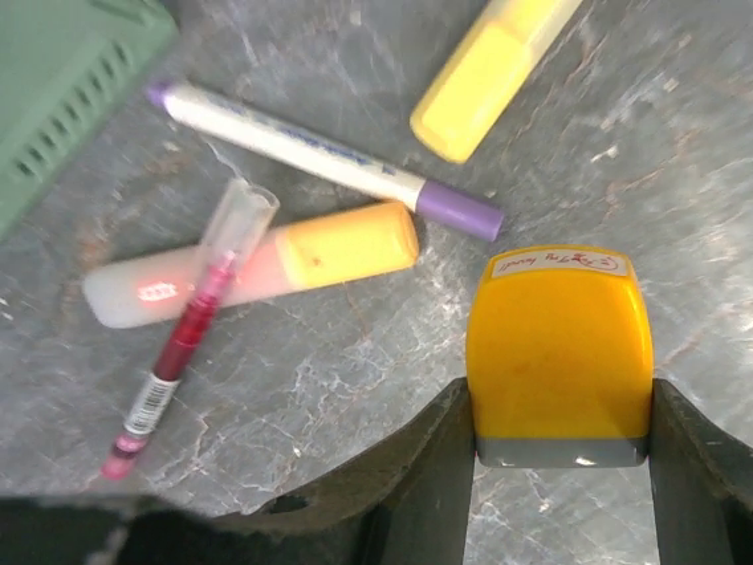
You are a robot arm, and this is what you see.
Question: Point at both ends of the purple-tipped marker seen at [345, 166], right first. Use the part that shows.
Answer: [500, 226] and [147, 89]

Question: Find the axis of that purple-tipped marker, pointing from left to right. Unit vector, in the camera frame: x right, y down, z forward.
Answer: (0.93, 0.34, -0.16)

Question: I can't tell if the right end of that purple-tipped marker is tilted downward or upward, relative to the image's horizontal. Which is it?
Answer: downward

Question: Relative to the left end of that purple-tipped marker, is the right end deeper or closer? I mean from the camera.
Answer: closer

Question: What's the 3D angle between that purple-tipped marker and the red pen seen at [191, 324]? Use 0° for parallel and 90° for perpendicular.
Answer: 76°

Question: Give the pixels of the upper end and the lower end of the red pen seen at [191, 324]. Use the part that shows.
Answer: [260, 187] and [113, 479]

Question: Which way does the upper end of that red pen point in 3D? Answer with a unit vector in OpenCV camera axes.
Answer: (0.46, -0.75, -0.47)

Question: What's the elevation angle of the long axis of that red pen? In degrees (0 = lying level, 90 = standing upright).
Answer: 9°

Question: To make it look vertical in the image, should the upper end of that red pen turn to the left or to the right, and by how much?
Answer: turn it 27° to the left

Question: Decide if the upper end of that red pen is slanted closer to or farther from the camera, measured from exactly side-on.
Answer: closer to the camera

